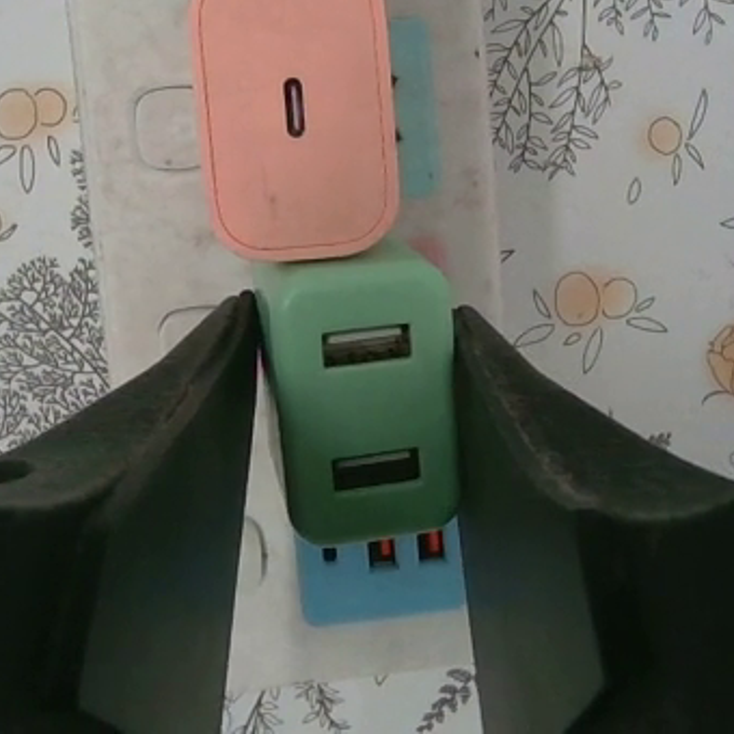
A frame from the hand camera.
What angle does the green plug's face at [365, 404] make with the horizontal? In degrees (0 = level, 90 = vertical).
1°

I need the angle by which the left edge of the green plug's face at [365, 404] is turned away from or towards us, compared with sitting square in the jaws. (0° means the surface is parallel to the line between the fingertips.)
5° towards

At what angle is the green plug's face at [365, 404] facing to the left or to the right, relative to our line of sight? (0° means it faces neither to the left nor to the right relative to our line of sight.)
6° right

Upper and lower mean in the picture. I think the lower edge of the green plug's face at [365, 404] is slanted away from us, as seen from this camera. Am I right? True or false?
true

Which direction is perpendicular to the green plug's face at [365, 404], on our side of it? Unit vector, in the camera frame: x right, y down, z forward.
(0.10, 0.28, -0.96)

